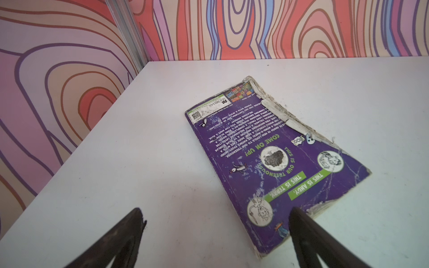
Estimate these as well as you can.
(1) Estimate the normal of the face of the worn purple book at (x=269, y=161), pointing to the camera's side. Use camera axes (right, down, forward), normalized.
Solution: (-0.14, -0.60, -0.79)
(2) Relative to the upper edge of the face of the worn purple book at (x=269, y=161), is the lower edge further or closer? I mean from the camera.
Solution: Closer
